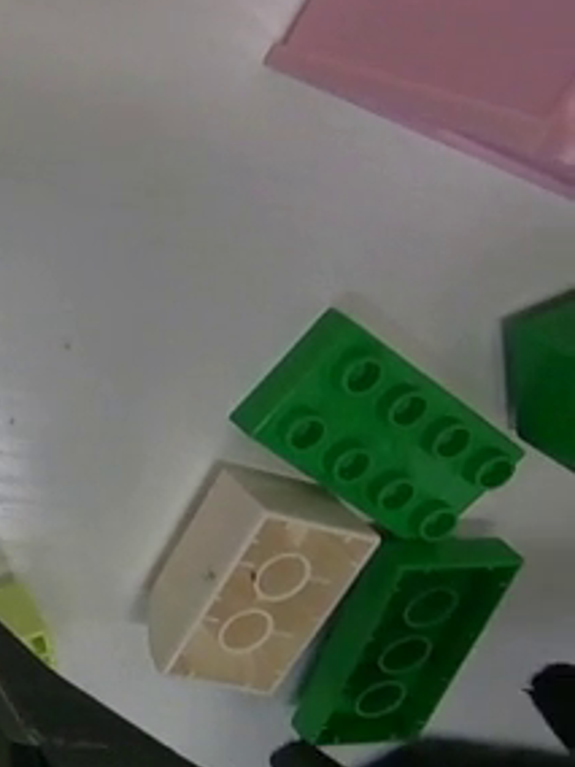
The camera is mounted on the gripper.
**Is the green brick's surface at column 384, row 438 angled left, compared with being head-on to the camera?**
no

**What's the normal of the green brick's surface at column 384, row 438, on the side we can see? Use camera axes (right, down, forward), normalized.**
x=0.50, y=0.43, z=-0.75

